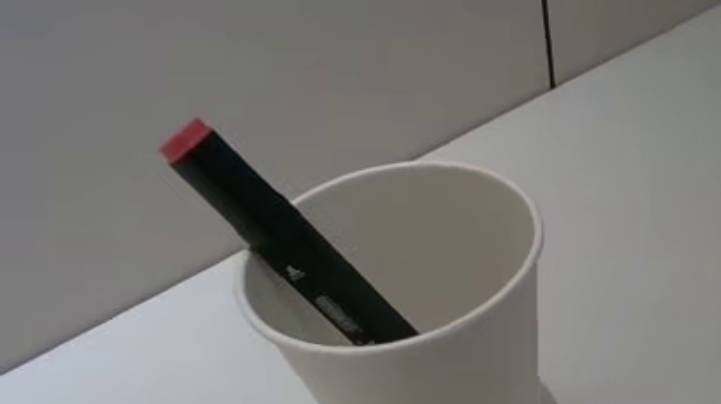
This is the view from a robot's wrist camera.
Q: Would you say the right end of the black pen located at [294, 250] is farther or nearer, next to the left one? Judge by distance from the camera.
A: farther
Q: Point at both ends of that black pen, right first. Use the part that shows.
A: [398, 353] and [175, 133]
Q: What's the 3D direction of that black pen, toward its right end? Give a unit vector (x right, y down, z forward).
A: x=0.64, y=0.73, z=0.24
